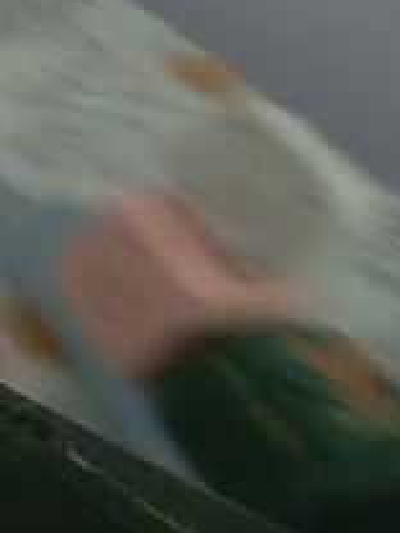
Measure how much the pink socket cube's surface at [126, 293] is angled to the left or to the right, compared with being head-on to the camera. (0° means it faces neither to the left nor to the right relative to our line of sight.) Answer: 47 deg left
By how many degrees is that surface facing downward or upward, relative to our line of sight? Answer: 10 deg down
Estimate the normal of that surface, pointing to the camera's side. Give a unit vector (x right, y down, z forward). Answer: [-0.69, 0.12, -0.72]
